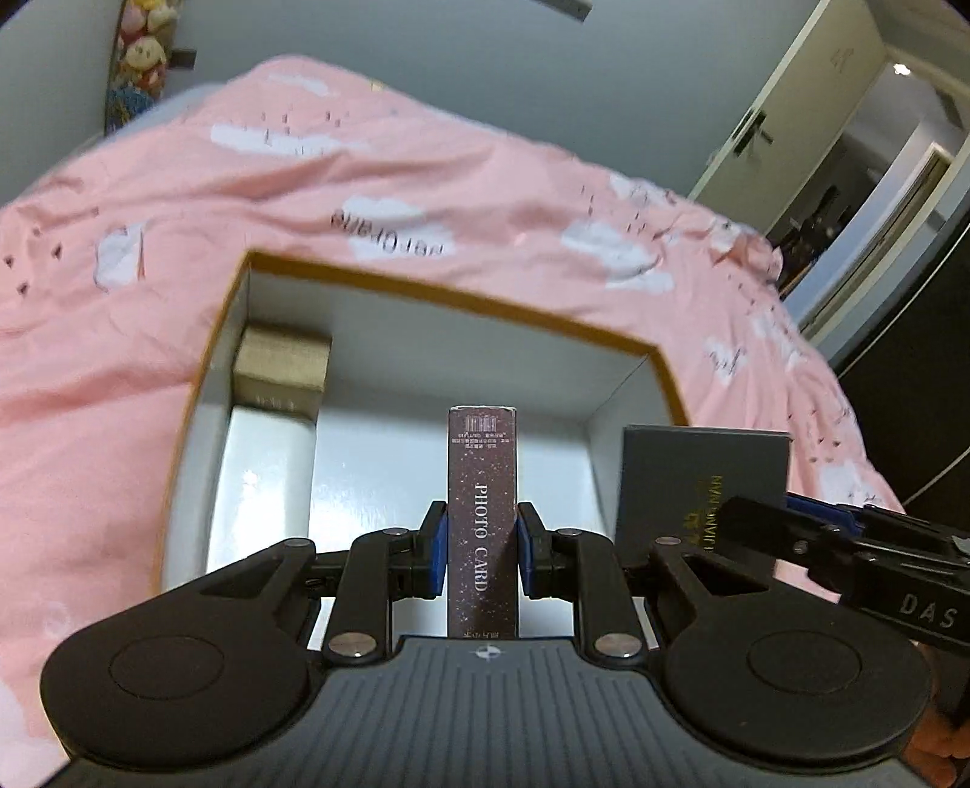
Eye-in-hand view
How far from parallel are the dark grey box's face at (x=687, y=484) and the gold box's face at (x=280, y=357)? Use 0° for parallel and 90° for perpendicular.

54 deg.

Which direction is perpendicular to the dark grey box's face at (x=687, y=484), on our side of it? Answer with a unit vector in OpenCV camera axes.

(-0.34, -0.07, -0.94)

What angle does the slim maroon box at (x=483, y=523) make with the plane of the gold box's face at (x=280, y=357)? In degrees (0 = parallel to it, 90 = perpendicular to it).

13 deg.

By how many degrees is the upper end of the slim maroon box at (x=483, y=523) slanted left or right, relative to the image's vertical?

1 deg right.

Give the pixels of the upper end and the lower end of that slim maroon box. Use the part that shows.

(x=486, y=405) and (x=480, y=639)

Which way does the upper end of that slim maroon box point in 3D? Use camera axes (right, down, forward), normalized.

(0.02, -0.93, 0.37)

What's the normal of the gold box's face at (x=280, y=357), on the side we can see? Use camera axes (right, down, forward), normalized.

(0.42, -0.53, -0.73)

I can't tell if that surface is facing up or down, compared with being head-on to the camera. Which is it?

Up.

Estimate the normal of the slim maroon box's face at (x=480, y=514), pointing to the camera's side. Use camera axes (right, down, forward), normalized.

(0.03, -0.37, -0.93)

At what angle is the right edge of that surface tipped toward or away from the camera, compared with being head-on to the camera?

1 deg away from the camera.

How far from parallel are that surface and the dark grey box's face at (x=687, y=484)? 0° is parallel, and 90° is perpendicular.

27 deg.

